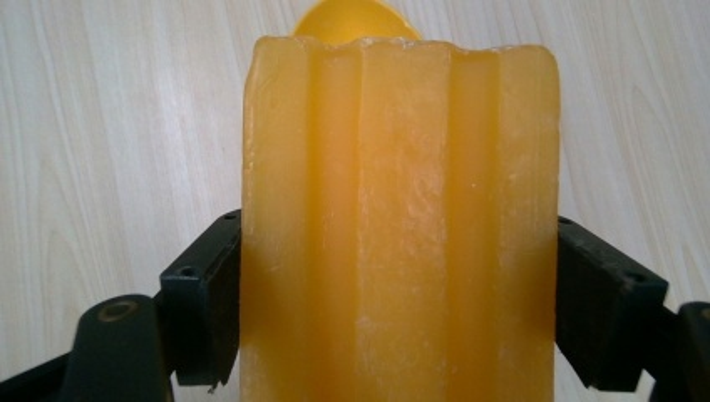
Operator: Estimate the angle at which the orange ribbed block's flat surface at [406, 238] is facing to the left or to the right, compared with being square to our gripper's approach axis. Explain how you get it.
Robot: Normal (right, down, forward): [-0.01, 0.01, -1.00]
Fingers: [-0.01, -0.30, 0.96]
Result: 1° left
